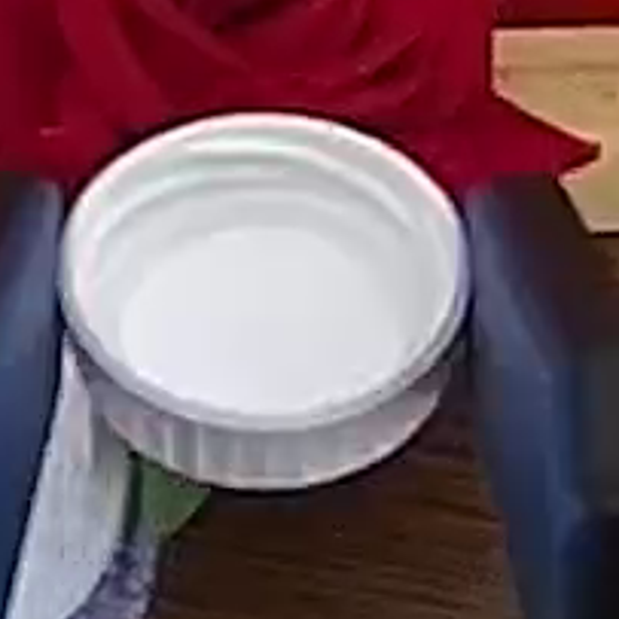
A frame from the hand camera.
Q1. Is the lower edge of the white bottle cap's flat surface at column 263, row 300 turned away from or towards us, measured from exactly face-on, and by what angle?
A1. towards by 35 degrees

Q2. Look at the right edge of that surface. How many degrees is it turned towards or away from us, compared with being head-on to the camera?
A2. 0 degrees

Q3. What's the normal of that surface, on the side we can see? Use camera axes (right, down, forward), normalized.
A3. [0.02, -0.57, -0.82]

